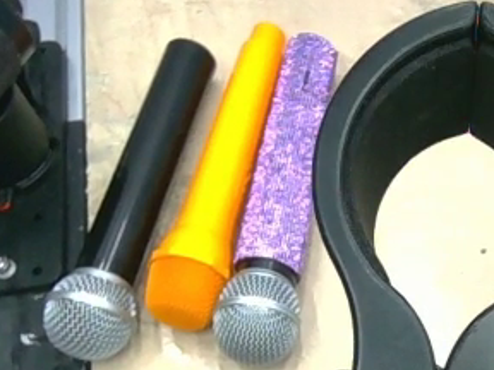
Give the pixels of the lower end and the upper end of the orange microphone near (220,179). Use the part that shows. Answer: (171,326) and (273,24)
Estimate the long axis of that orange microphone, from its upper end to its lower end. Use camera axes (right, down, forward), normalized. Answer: x=-0.25, y=0.76, z=-0.60
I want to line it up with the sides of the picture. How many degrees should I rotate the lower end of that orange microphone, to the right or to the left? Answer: Turn it to the right by 19°.
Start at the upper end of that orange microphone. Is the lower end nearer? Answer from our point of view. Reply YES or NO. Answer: YES
